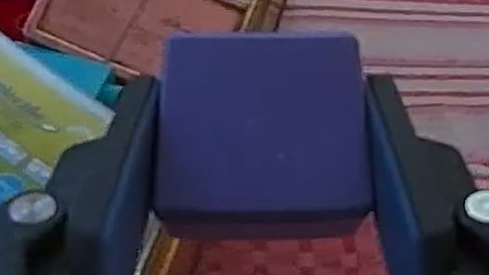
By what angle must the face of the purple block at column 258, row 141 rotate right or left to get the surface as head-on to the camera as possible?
turn it 1 degree left
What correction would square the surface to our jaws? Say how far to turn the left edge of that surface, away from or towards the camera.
0 degrees
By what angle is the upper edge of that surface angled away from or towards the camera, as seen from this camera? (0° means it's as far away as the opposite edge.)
20 degrees away from the camera
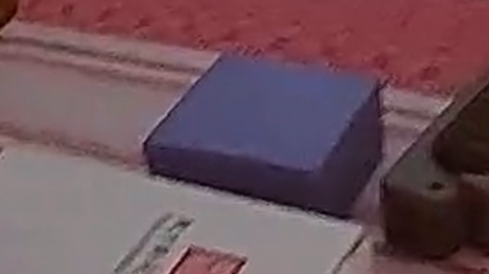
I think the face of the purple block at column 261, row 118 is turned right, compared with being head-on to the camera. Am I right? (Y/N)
N
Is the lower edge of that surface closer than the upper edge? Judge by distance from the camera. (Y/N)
Y
